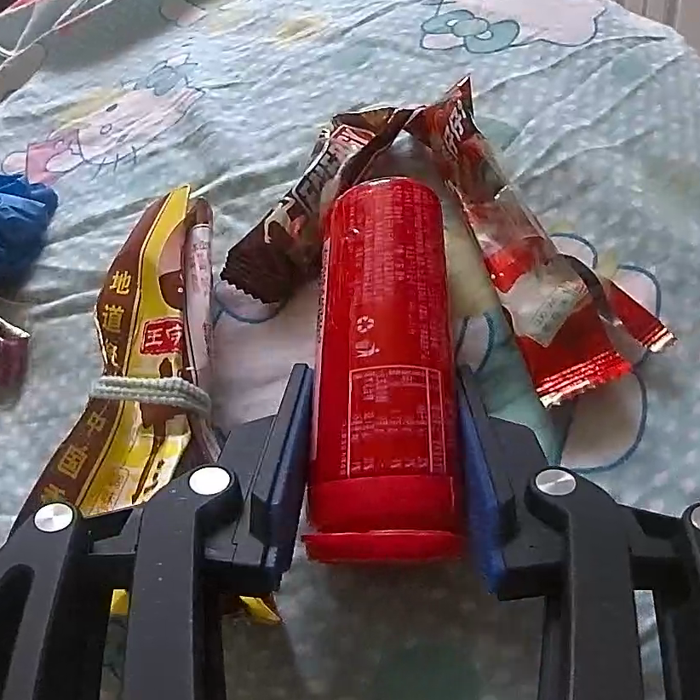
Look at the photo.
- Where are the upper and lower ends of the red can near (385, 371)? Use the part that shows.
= (385, 178) and (384, 563)
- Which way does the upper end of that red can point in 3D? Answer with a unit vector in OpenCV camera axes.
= [0.03, -0.91, 0.42]
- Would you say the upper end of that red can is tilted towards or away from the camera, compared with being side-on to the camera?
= away from the camera
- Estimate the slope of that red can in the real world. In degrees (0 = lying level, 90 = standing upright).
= 1°
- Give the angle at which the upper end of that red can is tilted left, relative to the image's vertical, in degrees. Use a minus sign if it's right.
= 0
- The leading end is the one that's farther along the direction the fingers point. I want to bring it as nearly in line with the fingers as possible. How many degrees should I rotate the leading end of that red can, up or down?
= turn it down by 40°
